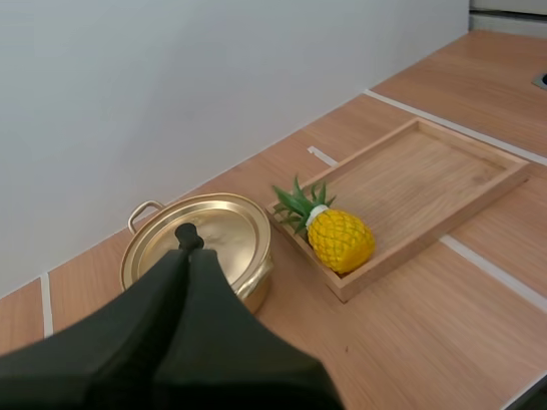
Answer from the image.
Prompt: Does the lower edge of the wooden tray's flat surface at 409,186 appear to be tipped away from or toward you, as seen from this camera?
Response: Toward me

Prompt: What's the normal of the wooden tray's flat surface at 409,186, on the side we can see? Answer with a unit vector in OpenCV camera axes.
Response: [-0.25, -0.70, -0.67]

